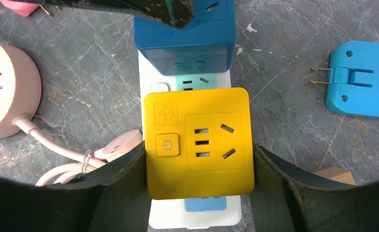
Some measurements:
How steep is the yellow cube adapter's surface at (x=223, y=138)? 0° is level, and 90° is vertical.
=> 3 degrees
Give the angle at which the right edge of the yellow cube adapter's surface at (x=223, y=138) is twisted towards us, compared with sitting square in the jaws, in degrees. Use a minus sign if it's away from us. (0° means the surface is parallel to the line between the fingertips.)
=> 1
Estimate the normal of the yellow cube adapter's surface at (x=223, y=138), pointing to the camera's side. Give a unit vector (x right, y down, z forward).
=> x=-0.08, y=-0.05, z=-1.00
